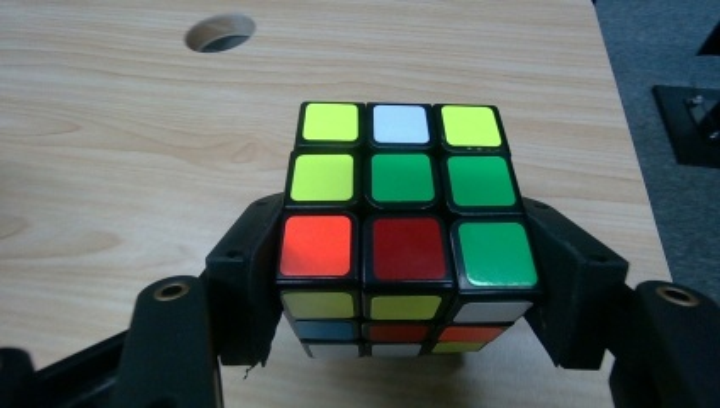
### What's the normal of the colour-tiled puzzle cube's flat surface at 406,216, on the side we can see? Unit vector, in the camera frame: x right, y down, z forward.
x=0.02, y=-0.50, z=-0.87

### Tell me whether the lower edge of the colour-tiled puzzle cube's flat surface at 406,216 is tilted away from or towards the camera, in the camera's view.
Towards.

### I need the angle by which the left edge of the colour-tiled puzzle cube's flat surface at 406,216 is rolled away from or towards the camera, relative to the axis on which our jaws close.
1 degree towards.

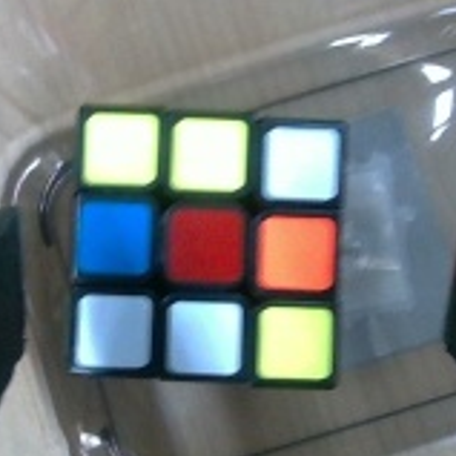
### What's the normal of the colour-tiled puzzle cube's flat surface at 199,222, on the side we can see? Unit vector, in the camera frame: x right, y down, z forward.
x=0.08, y=-0.04, z=-1.00

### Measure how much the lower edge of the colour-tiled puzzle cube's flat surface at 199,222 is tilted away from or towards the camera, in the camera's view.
3 degrees towards.

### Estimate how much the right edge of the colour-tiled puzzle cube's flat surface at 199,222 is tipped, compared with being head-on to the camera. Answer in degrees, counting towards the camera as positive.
-2

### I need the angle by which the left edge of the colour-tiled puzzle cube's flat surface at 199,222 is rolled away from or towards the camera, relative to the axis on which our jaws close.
1 degree away.

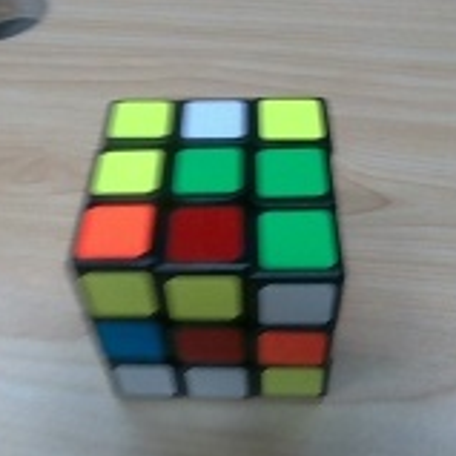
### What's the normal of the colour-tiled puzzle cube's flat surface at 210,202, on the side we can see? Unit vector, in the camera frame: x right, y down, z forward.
x=0.00, y=-0.62, z=-0.79

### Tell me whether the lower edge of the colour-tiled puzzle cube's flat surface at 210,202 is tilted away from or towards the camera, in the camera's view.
Towards.

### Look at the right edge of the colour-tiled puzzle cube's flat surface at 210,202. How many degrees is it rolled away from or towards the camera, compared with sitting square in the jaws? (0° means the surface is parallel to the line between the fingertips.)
6 degrees towards.

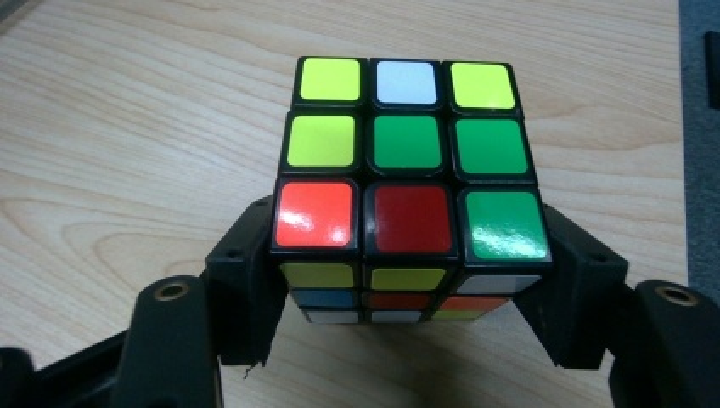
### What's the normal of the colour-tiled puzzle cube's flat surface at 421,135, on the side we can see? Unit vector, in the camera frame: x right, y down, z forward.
x=0.03, y=-0.39, z=-0.92

